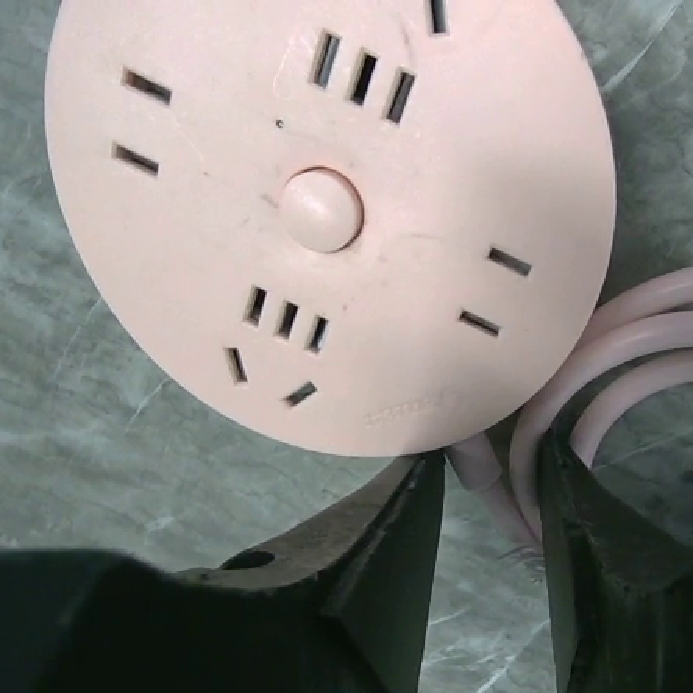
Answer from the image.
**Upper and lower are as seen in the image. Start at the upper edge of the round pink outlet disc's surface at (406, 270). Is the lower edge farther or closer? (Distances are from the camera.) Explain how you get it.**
Normal (right, down, forward): x=-0.33, y=0.41, z=-0.85
Result: farther

